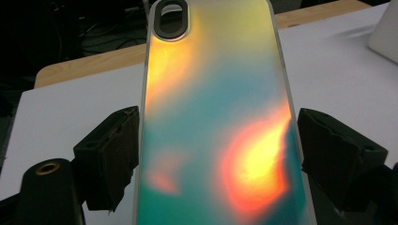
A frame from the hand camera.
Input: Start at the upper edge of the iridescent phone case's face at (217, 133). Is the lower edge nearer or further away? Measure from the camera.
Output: Nearer.
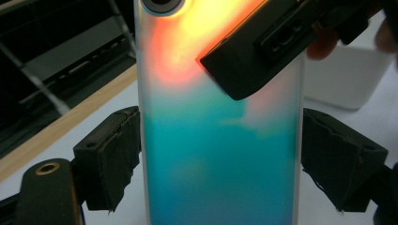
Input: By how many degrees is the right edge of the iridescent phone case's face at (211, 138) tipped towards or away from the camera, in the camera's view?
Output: Away from the camera by 4 degrees.
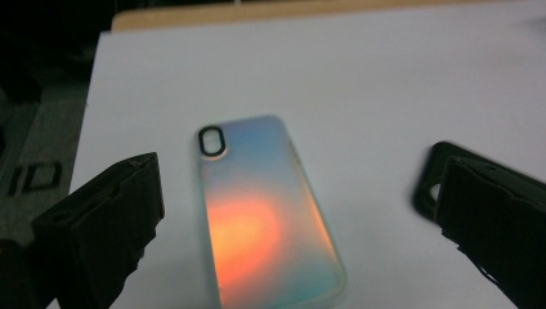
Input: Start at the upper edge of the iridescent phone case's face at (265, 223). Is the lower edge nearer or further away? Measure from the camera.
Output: Nearer.
